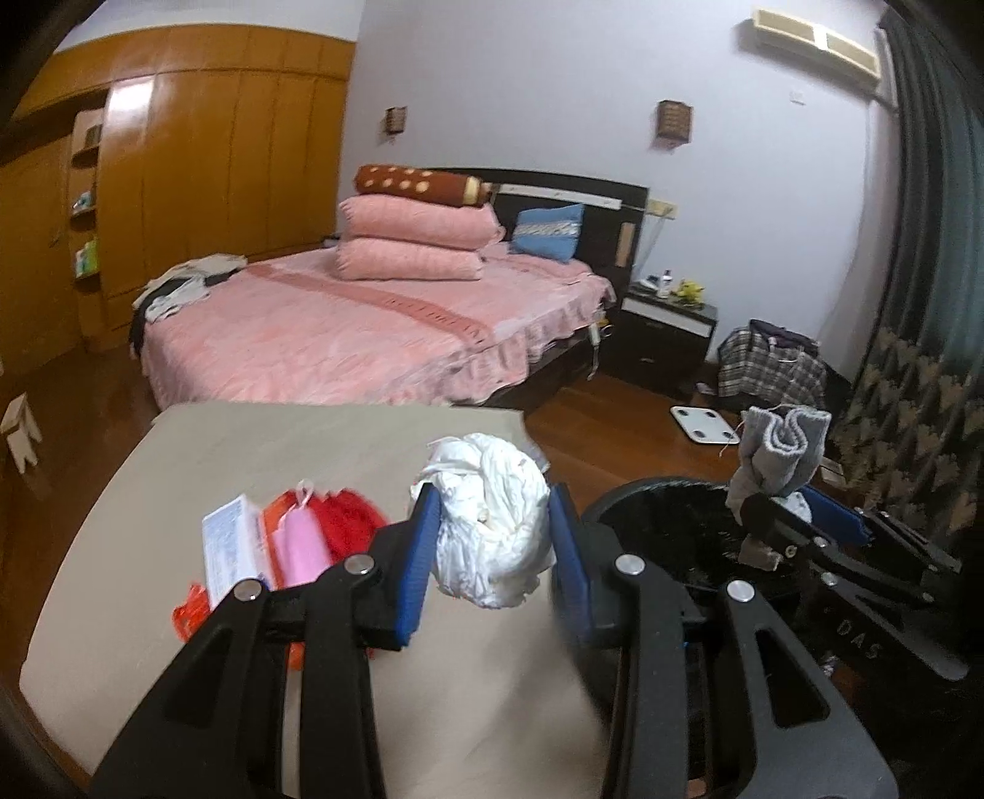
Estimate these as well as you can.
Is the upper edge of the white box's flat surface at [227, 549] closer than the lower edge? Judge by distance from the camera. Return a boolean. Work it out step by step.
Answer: Normal (right, down, forward): [-0.13, -0.68, -0.72]
Result: false
